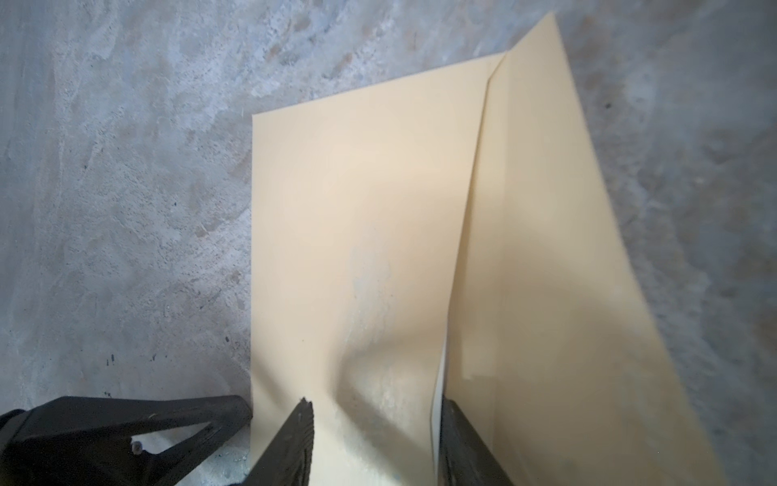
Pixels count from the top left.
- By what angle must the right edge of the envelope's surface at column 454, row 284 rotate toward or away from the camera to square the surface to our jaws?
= Turn it away from the camera by 25°.
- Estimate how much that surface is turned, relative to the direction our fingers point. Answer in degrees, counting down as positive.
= -26
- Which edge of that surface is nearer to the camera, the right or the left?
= The right edge.
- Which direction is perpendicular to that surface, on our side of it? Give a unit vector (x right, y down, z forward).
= [-0.37, -0.05, -0.93]
